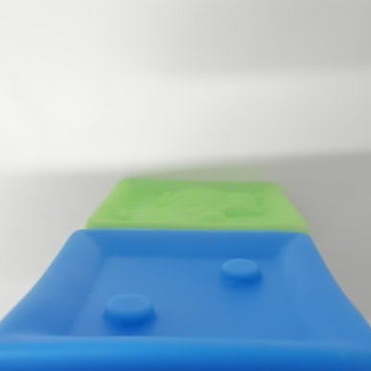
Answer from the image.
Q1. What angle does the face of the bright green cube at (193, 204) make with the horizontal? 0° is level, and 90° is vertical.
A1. 88°

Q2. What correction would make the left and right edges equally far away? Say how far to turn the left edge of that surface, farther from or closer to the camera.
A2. turn it 3° farther from the camera

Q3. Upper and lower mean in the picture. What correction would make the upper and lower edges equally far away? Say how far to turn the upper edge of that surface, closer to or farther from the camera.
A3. turn it 75° closer to the camera

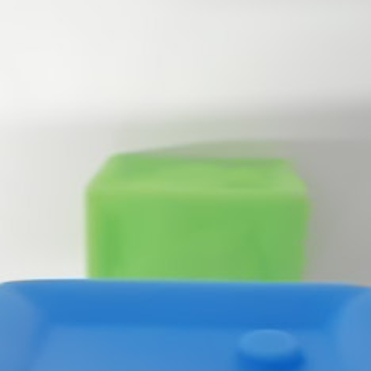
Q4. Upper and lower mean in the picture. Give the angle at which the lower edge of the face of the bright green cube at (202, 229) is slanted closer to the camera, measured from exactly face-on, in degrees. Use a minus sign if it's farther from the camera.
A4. -15

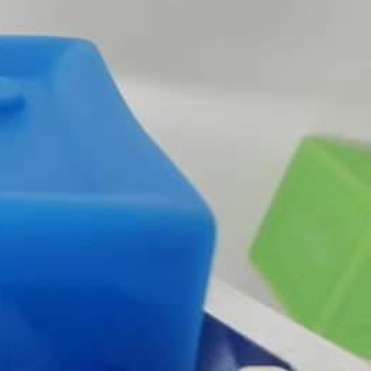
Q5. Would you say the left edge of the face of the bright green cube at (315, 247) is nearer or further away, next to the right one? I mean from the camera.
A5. further away

